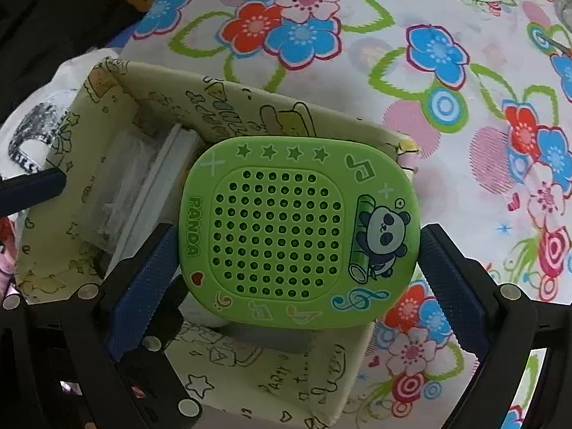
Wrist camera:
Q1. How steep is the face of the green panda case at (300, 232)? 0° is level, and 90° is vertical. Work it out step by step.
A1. Normal (right, down, forward): (-0.05, 0.03, -1.00)
Up: (-0.04, -0.13, -0.99)
Result: 9°

